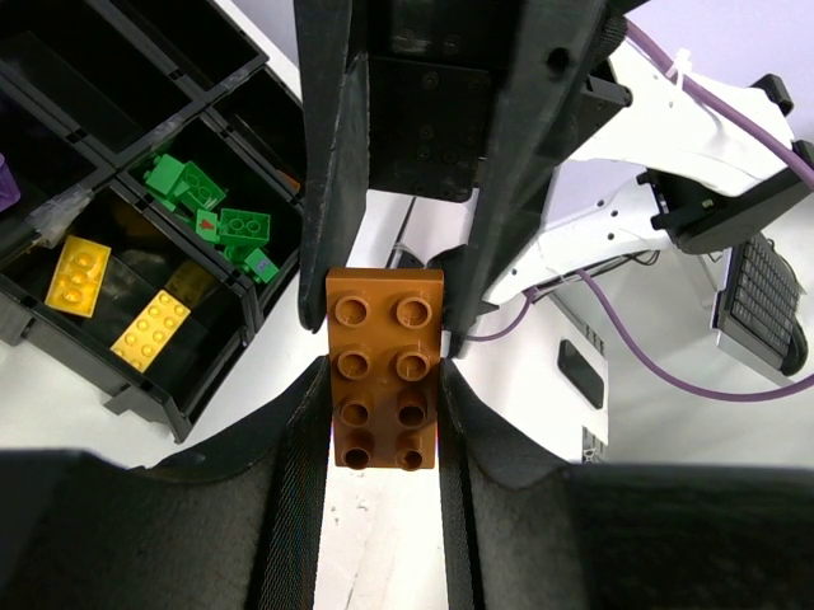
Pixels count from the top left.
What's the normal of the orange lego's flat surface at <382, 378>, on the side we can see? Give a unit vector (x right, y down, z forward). (0.01, 0.31, -0.95)
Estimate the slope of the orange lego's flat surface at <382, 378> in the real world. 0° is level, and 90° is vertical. 58°
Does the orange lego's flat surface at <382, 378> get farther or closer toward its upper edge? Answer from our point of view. Closer
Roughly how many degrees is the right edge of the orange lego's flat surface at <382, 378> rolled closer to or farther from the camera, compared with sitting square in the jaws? 1° farther from the camera
